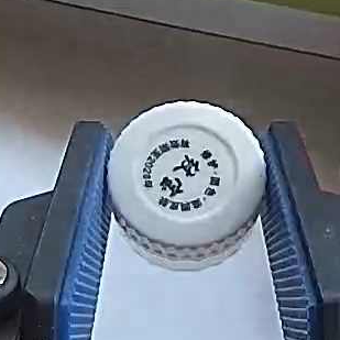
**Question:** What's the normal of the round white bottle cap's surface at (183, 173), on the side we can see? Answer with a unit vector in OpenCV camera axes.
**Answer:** [0.00, -0.29, -0.96]

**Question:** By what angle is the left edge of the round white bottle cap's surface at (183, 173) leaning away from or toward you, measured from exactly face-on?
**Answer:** 1° toward

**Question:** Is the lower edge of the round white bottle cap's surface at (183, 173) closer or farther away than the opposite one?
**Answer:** closer

